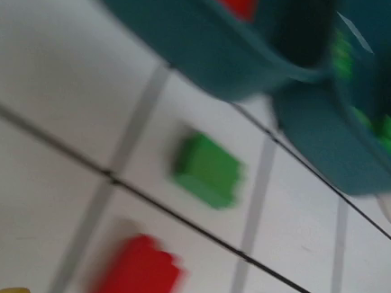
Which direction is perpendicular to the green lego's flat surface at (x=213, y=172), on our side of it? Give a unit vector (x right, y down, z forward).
[0.59, -0.31, -0.75]

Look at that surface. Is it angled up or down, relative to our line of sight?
Up

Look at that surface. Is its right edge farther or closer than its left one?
Farther

